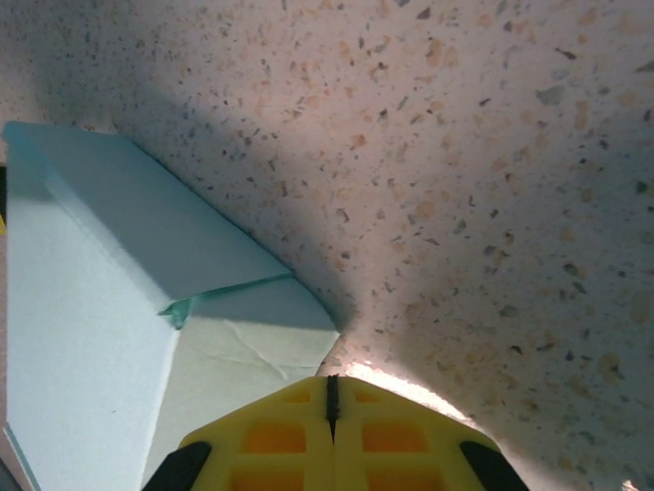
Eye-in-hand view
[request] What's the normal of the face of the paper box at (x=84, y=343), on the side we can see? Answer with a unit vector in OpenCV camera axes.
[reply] x=-0.60, y=0.15, z=-0.79
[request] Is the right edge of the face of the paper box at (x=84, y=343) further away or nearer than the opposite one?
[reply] nearer
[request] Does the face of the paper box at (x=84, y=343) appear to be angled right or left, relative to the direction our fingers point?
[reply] left
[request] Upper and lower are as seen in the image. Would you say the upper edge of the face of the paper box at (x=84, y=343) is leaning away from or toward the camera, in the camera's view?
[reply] toward
